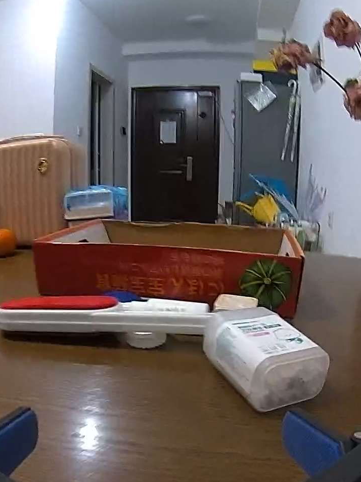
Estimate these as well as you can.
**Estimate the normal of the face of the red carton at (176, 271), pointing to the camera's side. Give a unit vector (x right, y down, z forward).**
(-0.19, 0.20, -0.96)

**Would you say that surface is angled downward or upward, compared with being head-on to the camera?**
down

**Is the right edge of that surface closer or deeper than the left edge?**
closer

